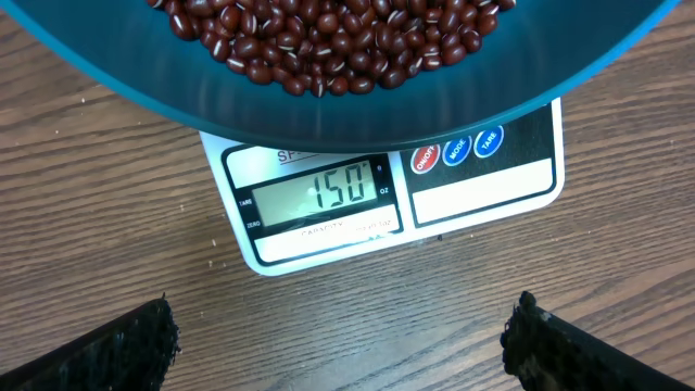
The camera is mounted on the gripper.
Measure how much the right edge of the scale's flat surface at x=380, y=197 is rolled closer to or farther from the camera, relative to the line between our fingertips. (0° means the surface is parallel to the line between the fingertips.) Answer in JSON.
{"direction": "farther", "degrees": 4}
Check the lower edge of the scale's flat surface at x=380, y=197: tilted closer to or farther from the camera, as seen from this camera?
farther
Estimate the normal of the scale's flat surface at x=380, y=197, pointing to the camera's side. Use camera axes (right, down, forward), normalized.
[0.07, 0.26, -0.96]
